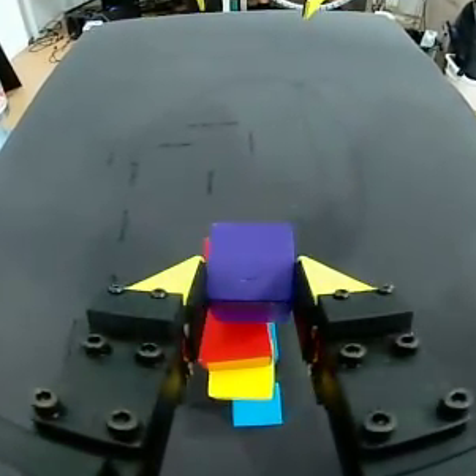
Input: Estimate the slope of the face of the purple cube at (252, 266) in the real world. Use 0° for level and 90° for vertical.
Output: 3 degrees.
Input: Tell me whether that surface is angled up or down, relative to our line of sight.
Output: Up.
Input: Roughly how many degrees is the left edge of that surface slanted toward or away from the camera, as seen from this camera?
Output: Away by 1 degree.
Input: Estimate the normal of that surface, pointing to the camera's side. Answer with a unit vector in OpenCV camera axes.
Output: (-0.04, -0.46, -0.89)
